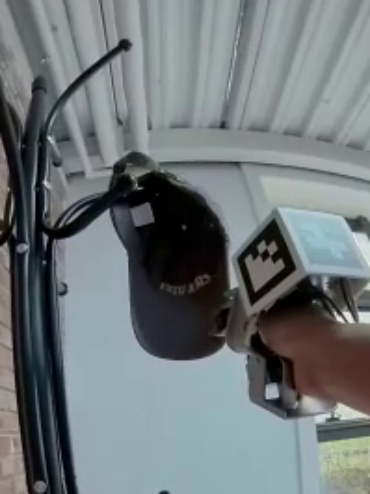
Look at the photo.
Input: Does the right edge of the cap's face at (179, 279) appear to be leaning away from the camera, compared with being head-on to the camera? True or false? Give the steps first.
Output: Normal (right, down, forward): [-0.25, -0.31, -0.92]
Result: false
